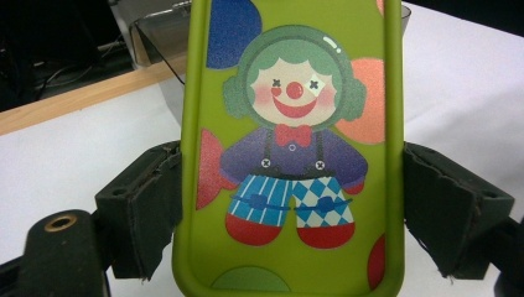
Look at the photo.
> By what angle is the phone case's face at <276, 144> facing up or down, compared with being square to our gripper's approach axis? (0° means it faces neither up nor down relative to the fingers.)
20 deg up
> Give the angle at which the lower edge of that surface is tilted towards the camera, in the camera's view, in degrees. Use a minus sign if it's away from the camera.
4
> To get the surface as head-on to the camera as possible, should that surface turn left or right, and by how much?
turn it 1 deg right
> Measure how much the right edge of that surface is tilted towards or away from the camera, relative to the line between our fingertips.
4 deg towards the camera
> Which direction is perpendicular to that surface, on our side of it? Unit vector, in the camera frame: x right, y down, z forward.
(-0.08, -0.05, -1.00)
